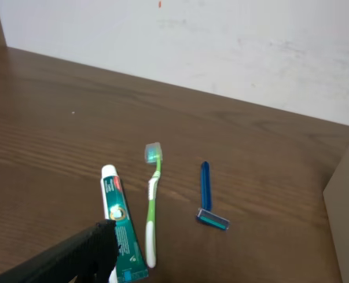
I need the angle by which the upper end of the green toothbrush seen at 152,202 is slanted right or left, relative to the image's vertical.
4° right
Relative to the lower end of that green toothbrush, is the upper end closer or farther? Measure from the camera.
Farther
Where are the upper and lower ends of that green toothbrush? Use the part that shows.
156,142 and 147,268
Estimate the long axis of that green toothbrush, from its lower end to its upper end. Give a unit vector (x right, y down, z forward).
(-0.01, -0.57, 0.82)
